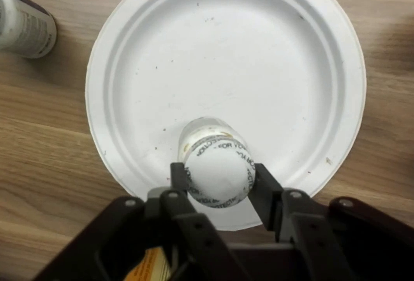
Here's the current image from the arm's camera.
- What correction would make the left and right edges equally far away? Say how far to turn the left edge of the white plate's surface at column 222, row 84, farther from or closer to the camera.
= Turn it farther from the camera by 5°
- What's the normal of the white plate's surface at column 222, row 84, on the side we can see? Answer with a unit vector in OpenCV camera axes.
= [0.03, 0.15, -0.99]
